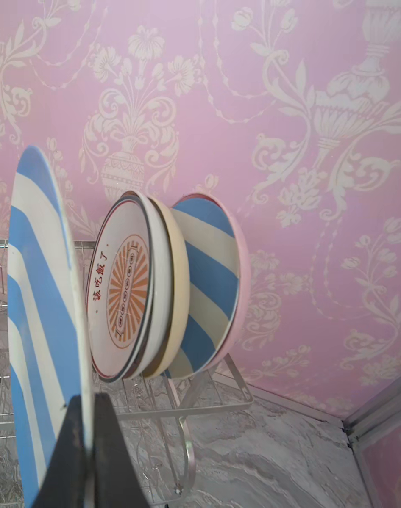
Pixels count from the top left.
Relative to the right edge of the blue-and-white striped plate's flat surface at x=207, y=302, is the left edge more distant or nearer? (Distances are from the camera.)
more distant
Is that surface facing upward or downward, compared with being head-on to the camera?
up
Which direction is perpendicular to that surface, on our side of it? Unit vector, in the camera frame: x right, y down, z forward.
[-0.79, -0.23, -0.56]
